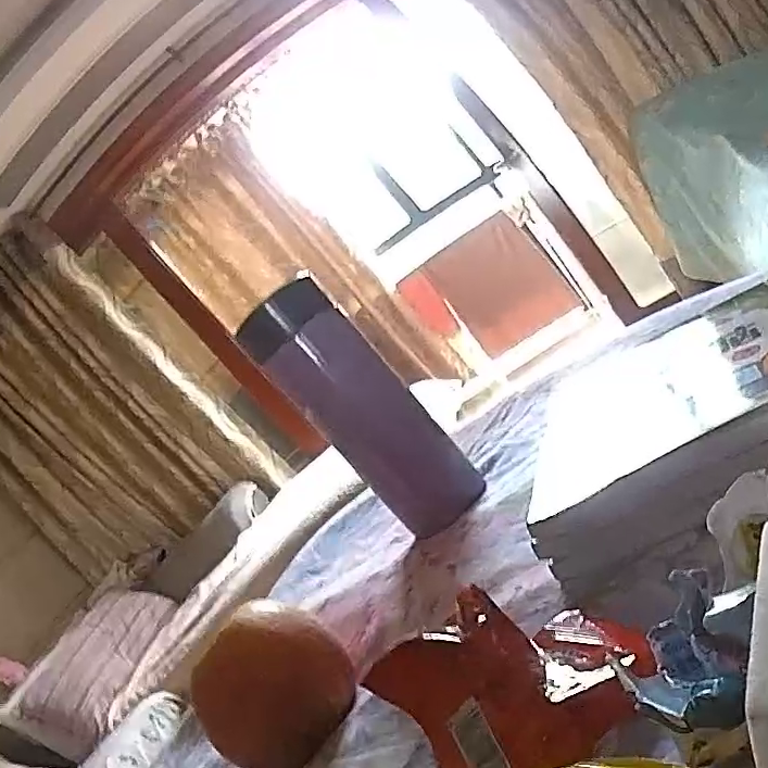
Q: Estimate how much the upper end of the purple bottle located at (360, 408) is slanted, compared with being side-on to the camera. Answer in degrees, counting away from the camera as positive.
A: 0
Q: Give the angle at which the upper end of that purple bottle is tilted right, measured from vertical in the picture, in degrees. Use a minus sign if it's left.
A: -40
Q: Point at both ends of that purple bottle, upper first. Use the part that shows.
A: (268, 297) and (453, 521)
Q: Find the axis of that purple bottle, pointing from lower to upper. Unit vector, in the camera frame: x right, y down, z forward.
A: x=-0.62, y=-0.78, z=0.01
